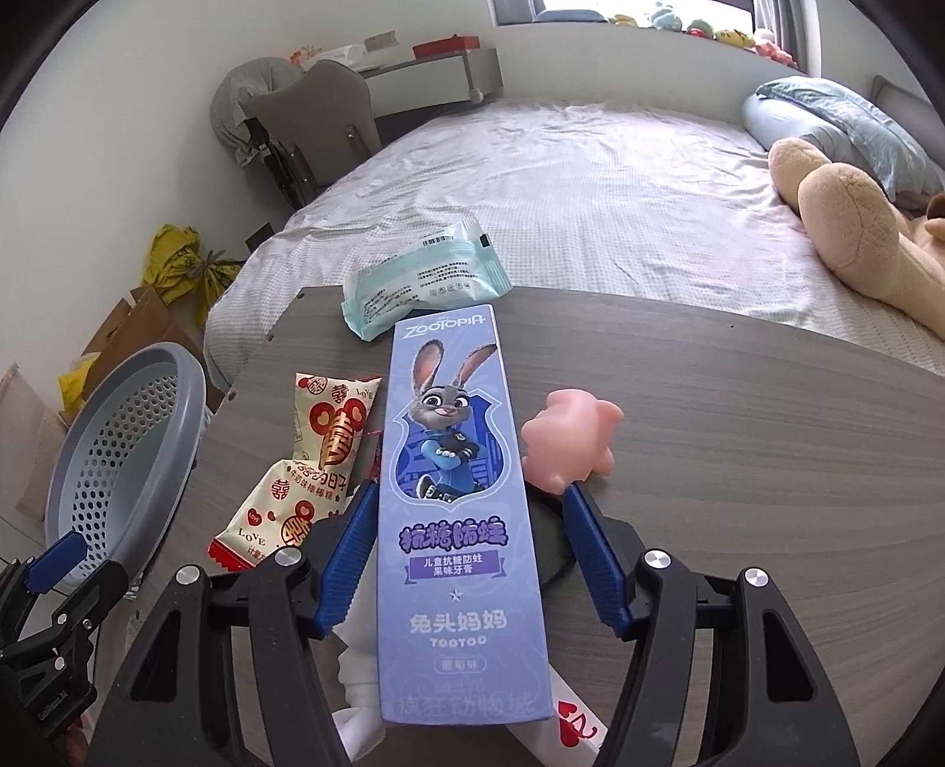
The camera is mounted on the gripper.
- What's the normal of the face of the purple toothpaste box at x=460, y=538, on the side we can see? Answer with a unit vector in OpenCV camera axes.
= [-0.16, -0.64, -0.75]
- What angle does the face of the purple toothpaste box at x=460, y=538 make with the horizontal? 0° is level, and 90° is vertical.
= 3 degrees
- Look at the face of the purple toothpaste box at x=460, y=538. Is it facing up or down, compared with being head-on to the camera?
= up
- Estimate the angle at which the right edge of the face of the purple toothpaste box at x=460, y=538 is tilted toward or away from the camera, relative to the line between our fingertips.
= toward by 9 degrees
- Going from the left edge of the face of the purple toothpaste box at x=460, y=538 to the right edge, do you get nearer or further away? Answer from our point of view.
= nearer
